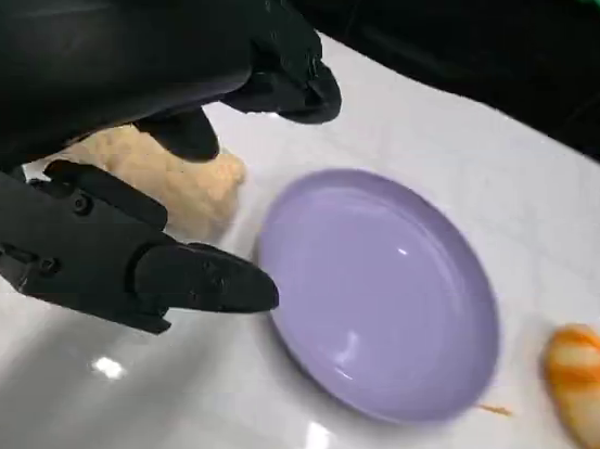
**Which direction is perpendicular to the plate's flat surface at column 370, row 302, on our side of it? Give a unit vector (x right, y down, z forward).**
x=0.38, y=-0.50, z=-0.78

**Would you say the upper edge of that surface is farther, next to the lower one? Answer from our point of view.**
Yes.

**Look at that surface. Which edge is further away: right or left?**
The right edge.

